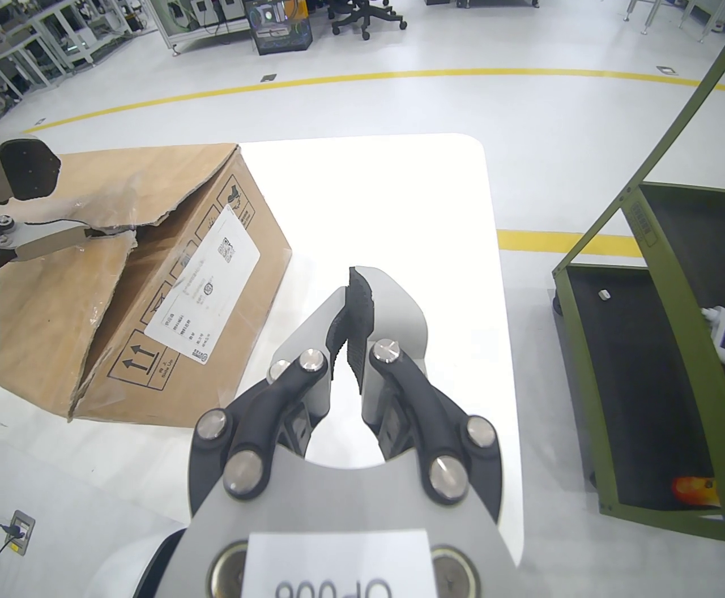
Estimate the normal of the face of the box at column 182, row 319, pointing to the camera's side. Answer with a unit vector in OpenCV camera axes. [0.97, 0.15, -0.18]
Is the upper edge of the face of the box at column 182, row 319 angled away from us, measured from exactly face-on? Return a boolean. false
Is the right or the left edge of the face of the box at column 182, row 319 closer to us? the left edge
